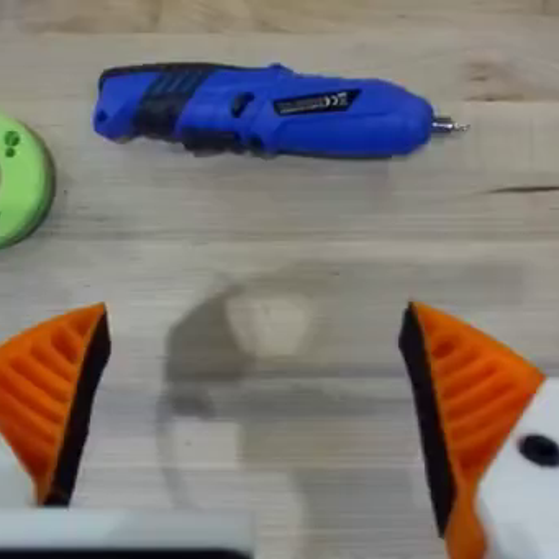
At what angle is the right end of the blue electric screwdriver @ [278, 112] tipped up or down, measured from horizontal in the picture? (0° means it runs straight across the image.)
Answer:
Down by 4 deg
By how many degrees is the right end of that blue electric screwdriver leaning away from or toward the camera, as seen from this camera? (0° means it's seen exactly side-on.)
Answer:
0 deg
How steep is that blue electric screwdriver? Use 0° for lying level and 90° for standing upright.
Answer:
1 deg
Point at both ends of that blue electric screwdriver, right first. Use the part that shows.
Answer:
[466, 127] and [94, 98]
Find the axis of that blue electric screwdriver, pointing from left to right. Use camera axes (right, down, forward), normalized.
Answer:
(1.00, 0.09, 0.03)
